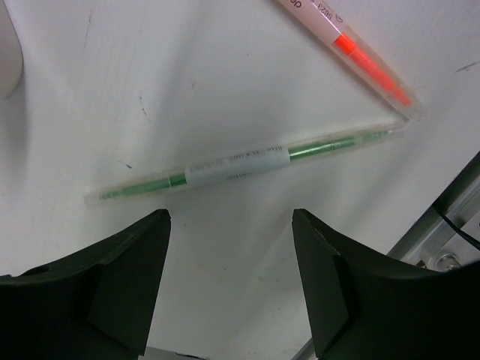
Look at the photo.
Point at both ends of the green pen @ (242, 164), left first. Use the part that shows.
(85, 200) and (402, 127)

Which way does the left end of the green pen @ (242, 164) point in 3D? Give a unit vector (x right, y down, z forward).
x=-0.97, y=0.22, z=0.08

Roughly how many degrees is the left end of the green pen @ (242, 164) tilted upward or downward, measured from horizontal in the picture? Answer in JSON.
{"direction": "down", "degrees": 13}

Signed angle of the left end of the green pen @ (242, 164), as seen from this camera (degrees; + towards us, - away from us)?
-4

